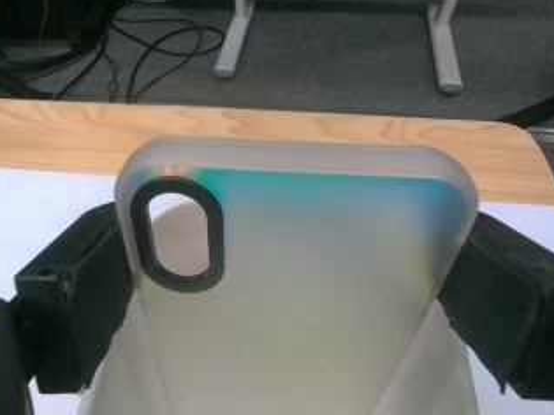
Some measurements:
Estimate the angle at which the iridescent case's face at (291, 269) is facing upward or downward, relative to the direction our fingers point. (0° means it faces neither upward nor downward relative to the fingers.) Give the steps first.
Normal (right, down, forward): (0.04, 0.52, -0.85)
Fingers: (-0.09, -0.32, 0.94)
Result: 13° downward
